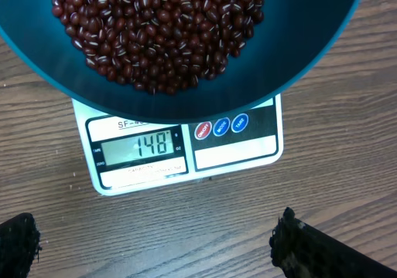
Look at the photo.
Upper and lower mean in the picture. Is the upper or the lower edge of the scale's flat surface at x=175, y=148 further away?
lower
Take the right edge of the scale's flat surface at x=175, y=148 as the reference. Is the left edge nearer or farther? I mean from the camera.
nearer
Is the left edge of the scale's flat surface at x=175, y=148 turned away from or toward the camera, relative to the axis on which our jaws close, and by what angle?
5 degrees toward
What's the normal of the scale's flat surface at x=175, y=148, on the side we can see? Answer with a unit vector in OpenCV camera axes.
[0.23, 0.23, -0.95]
